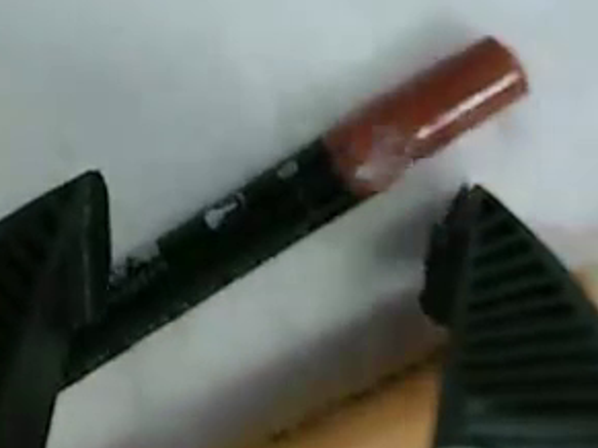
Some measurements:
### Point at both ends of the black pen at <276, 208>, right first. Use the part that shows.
<512, 52> and <46, 362>

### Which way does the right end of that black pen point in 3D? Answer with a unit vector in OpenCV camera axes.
(0.83, -0.55, -0.10)

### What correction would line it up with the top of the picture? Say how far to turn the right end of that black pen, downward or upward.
turn it downward by 34°

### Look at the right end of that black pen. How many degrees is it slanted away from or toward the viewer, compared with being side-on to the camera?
toward the viewer by 7°

